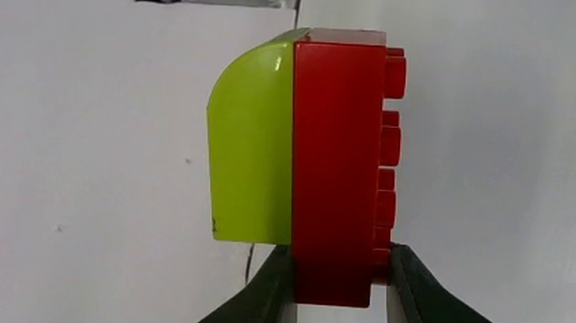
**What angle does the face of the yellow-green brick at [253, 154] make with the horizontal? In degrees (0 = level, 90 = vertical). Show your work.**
Normal (right, down, forward): x=-0.24, y=0.29, z=-0.93
Up: x=-0.39, y=-0.14, z=-0.91
Result: 26°

